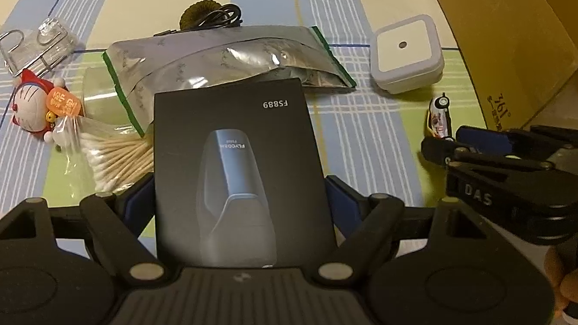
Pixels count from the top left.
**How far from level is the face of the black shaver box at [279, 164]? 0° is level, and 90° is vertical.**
2 deg.

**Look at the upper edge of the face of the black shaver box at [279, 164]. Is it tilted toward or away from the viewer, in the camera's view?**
Away from the viewer.

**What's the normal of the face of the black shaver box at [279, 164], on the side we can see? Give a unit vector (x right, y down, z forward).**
(0.13, -0.34, -0.93)

